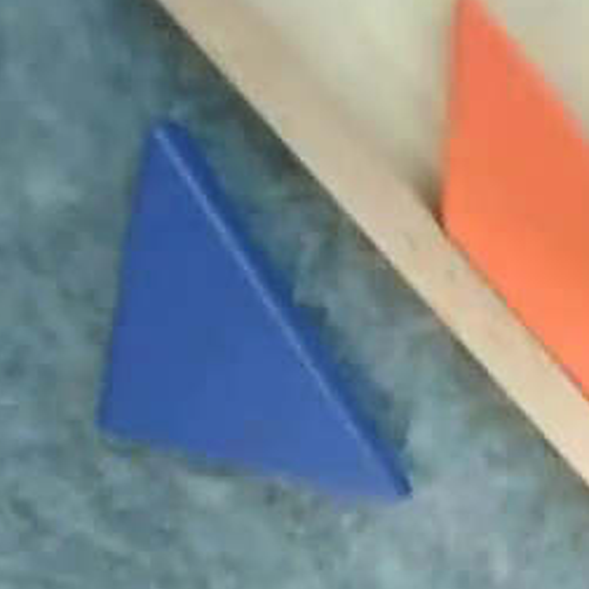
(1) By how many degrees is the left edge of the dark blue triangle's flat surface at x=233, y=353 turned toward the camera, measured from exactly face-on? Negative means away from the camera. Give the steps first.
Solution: Normal (right, down, forward): [-0.28, 0.07, -0.96]
Result: -19
